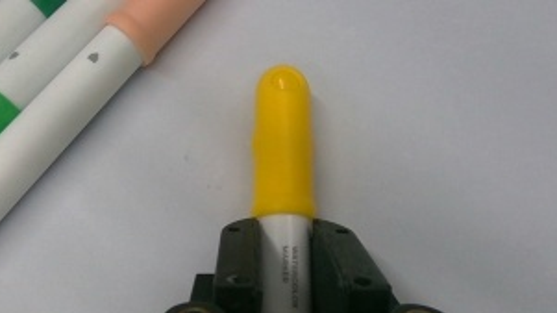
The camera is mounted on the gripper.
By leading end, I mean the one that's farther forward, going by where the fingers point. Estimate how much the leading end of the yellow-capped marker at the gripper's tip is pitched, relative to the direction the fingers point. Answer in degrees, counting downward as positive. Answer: -60
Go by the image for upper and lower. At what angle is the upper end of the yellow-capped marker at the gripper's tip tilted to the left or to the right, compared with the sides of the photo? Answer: 0 degrees
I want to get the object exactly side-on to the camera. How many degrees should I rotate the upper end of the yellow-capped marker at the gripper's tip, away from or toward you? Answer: turn it 24 degrees toward me
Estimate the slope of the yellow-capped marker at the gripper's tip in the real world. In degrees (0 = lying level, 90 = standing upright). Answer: 4 degrees
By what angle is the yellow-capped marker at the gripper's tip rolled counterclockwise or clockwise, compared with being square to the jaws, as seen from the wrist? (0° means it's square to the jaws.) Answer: 2 degrees CW
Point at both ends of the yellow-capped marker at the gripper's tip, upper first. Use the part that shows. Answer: column 283, row 65 and column 282, row 217
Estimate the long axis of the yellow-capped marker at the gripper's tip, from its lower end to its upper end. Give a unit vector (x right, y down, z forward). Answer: [0.00, -0.93, 0.37]
